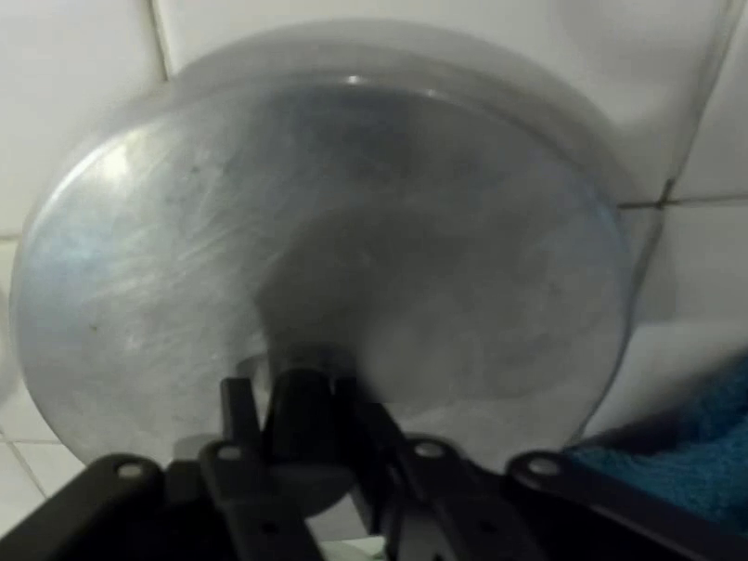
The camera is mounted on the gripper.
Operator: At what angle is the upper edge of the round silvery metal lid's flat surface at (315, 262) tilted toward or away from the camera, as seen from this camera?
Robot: 33° toward.
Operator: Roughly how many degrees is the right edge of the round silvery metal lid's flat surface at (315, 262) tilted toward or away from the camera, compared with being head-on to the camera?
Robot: 0°.
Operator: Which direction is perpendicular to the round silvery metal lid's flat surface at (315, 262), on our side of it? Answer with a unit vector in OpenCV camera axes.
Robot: (0.07, 0.56, -0.82)
